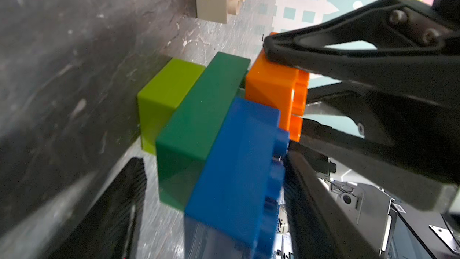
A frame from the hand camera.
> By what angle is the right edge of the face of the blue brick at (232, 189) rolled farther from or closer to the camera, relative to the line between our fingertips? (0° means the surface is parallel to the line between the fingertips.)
7 degrees farther
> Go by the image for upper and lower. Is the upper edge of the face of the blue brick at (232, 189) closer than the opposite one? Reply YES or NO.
NO
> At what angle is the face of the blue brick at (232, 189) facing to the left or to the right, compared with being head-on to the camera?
11 degrees right
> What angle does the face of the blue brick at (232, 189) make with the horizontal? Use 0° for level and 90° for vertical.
85 degrees
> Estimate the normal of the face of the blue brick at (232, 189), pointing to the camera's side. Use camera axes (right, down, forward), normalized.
[0.15, -0.65, -0.75]
